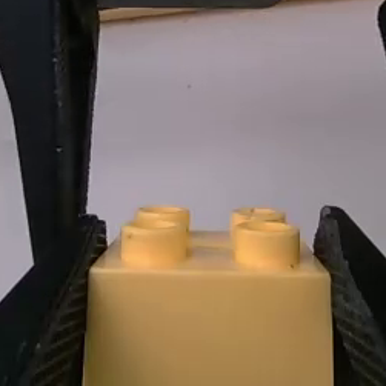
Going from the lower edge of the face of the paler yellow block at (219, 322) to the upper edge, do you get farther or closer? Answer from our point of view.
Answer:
Closer
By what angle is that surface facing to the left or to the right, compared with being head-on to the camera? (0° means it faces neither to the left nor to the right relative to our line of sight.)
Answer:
Right by 2°
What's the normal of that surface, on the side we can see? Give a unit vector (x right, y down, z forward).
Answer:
(0.00, 0.14, -0.99)
